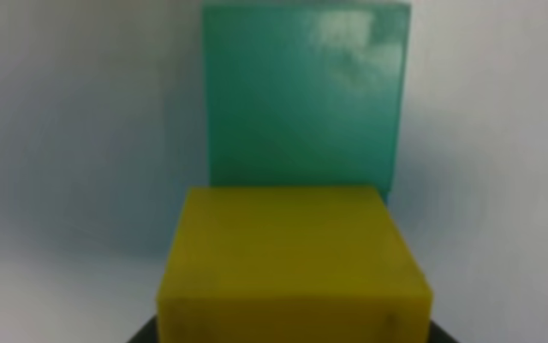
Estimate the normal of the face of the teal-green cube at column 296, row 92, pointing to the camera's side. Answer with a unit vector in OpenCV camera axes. x=0.01, y=0.34, z=-0.94
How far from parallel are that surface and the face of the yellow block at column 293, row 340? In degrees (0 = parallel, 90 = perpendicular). 1 deg
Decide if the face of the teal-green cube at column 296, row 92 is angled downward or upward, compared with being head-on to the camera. Down
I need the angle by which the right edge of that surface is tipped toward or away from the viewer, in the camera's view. Away by 3 deg
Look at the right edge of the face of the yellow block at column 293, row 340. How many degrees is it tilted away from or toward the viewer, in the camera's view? Away by 3 deg
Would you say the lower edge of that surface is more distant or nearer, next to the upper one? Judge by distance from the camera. More distant
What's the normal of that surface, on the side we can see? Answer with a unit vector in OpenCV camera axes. x=0.01, y=0.33, z=-0.94
